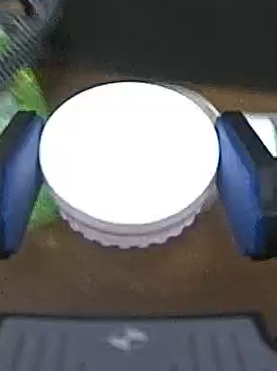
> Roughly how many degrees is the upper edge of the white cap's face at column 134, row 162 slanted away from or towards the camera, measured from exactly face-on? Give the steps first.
Normal (right, down, forward): [0.00, -0.42, -0.91]
Result: away by 27°
